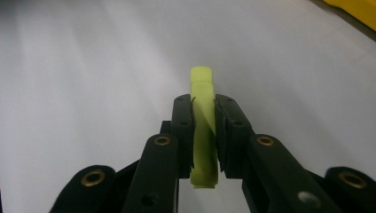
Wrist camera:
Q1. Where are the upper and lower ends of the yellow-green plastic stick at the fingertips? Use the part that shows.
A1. column 201, row 66 and column 207, row 187

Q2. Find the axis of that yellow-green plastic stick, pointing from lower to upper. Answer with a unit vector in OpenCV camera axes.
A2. [0.00, -0.86, 0.51]

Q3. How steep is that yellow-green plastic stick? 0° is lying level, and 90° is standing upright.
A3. 6 degrees

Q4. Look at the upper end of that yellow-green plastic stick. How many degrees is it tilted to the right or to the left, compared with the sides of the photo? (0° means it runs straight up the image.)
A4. 3 degrees to the left

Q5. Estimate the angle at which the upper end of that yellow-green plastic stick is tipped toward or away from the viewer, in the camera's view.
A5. 27 degrees away from the viewer

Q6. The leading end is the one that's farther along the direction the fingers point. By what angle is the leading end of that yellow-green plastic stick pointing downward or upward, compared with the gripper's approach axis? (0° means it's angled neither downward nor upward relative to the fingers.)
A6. 41 degrees upward

